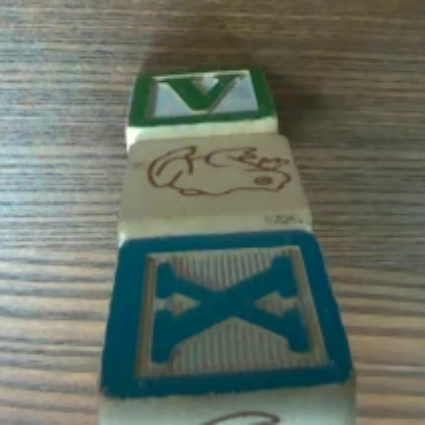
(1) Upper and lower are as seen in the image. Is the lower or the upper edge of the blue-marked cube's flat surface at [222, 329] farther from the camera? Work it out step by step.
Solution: Normal (right, down, forward): [-0.03, -0.81, -0.59]
Result: The upper edge
